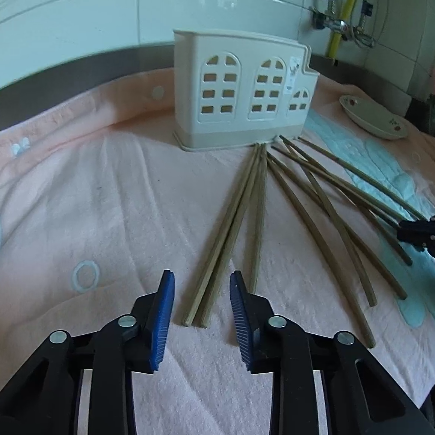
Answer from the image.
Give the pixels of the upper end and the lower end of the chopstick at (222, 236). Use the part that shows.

(256, 145) and (184, 325)

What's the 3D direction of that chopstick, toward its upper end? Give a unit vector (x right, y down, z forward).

x=0.31, y=-0.71, z=0.63

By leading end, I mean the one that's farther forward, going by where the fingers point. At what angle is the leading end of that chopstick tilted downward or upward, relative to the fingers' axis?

Up by 35 degrees

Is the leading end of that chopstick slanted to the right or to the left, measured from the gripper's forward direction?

Right

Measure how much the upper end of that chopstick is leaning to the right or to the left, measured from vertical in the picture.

Right by 22 degrees

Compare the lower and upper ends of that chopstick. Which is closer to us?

Lower

